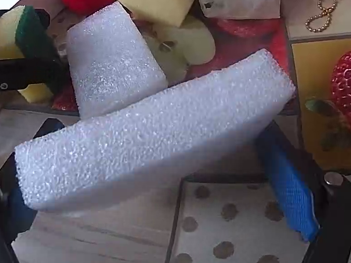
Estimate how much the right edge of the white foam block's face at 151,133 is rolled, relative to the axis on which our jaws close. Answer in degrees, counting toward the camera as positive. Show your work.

Normal (right, down, forward): x=0.02, y=-0.27, z=-0.96
Line between the fingertips: x=1.00, y=-0.01, z=0.06
Result: 2

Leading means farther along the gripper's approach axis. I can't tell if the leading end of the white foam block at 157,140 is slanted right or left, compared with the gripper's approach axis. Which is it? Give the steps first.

Ends: right 288,75; left 20,190
Axis, left to right (right, down, forward): x=0.90, y=-0.41, z=0.12
Fingers: x=-0.05, y=-0.53, z=0.84
Result: Right.

